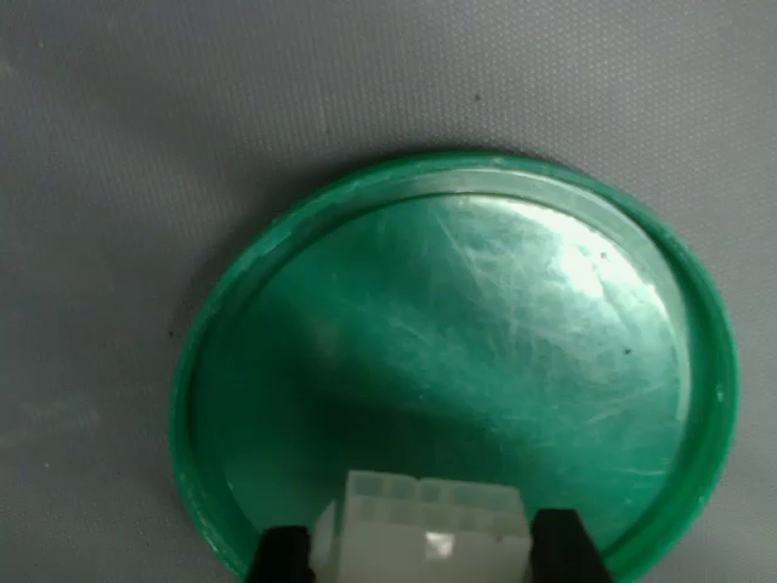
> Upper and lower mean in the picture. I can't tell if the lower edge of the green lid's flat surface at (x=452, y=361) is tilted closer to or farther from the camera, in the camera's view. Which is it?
Farther.
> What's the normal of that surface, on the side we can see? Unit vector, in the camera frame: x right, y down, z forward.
x=0.04, y=0.36, z=-0.93
